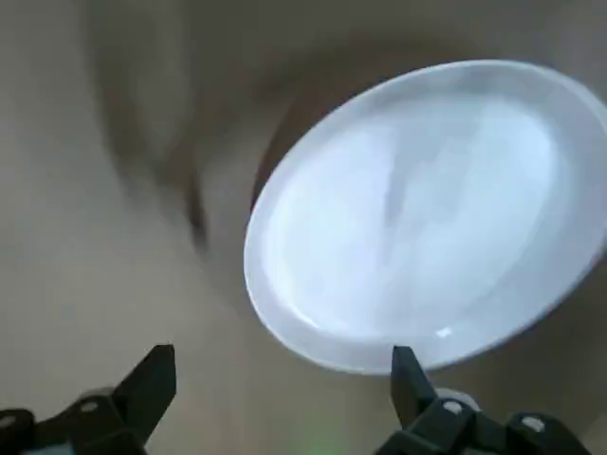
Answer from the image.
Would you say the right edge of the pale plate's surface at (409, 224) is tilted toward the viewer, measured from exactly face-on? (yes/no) no
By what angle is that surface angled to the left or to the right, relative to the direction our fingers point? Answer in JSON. {"direction": "right", "degrees": 8}
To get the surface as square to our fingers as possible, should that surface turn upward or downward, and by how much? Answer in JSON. {"turn": "up", "degrees": 26}
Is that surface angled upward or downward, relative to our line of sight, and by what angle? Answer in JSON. {"direction": "down", "degrees": 34}
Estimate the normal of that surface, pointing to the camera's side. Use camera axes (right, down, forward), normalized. x=0.11, y=0.54, z=-0.84
